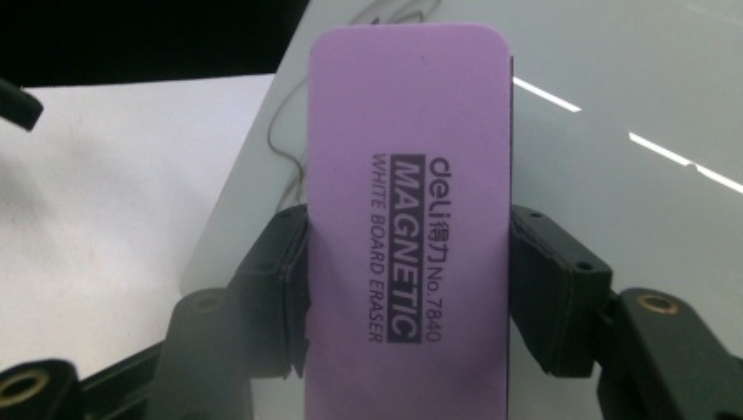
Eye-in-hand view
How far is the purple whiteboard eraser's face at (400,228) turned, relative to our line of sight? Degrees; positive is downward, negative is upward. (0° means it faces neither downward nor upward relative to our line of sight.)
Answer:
3
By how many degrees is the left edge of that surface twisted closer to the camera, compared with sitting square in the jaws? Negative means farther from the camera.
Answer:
-8
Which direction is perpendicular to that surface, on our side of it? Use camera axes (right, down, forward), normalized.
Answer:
x=-0.12, y=0.00, z=-0.99
